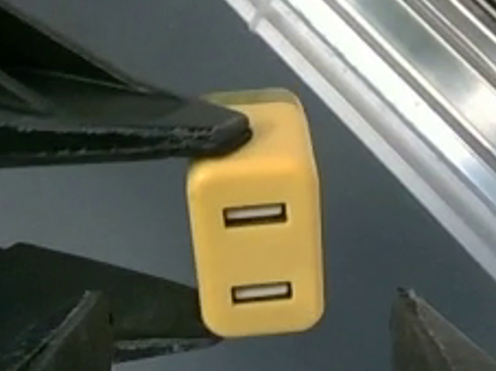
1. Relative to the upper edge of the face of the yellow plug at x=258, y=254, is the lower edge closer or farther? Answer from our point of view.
Farther.
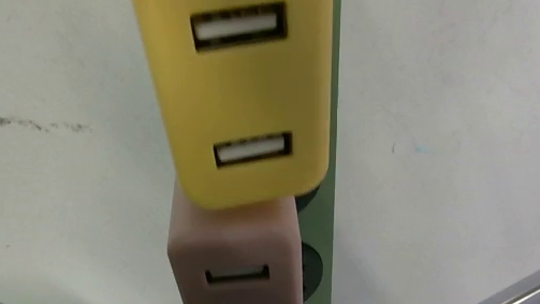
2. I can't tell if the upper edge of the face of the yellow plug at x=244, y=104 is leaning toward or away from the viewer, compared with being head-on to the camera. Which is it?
Toward.
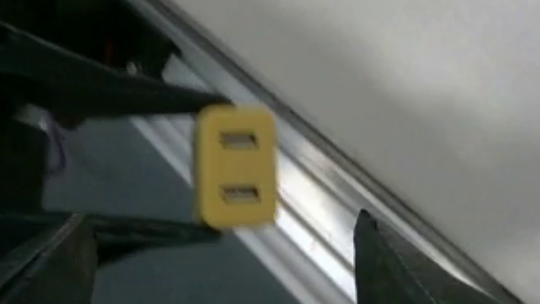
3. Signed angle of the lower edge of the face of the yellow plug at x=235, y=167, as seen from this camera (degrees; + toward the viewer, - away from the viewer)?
5
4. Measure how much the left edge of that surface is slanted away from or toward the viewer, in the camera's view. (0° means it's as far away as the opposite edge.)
Toward by 6 degrees.
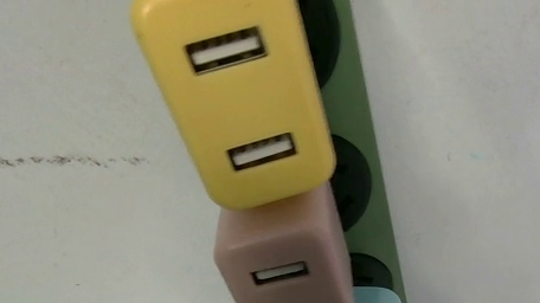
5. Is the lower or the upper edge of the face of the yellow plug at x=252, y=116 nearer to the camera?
Upper.
